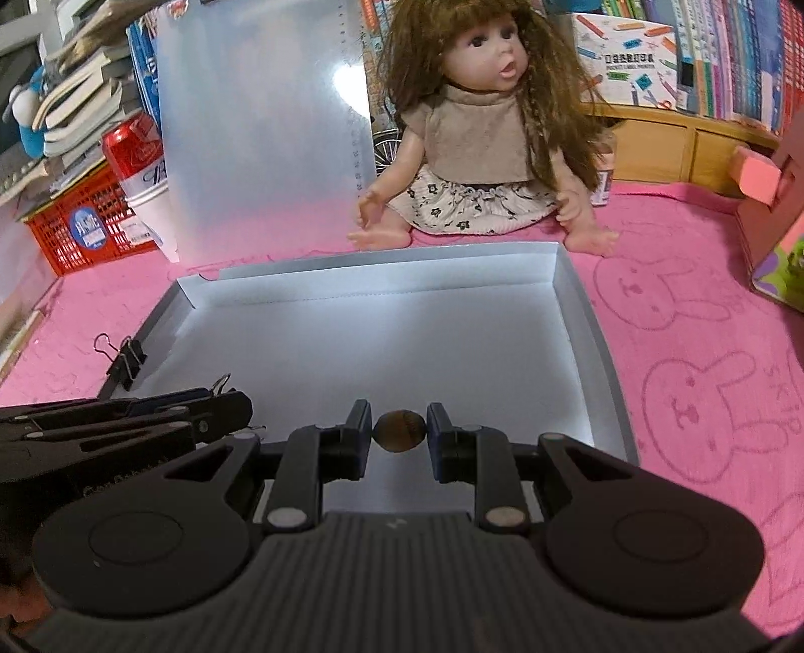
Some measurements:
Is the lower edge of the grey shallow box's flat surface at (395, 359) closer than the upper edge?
yes
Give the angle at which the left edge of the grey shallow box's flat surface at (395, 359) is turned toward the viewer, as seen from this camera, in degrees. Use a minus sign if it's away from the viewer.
-12
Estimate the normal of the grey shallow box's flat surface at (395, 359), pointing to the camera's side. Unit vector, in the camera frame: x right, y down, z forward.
[-0.16, -0.68, -0.72]
